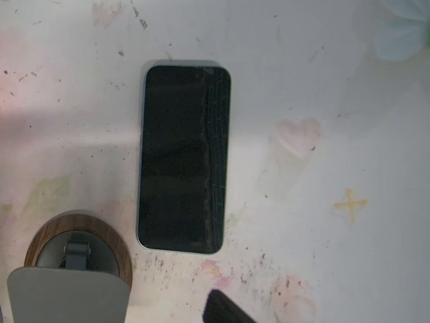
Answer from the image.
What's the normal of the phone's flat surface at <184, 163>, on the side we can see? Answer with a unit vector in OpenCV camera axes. [0.38, -0.03, -0.93]
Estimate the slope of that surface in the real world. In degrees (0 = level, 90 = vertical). 1 degree.
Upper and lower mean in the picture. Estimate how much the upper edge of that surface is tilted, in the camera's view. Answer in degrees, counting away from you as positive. 1
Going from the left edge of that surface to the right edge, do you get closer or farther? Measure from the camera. Farther.
